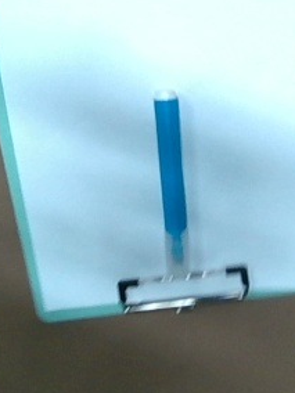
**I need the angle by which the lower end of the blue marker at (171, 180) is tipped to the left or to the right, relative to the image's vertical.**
To the right by 5 degrees.

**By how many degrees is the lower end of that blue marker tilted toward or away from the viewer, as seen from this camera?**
Away from the viewer by 18 degrees.

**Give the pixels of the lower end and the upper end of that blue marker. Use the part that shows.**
(179, 271) and (164, 90)

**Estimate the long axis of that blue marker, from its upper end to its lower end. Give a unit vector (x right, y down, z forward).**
(0.09, 0.94, 0.32)

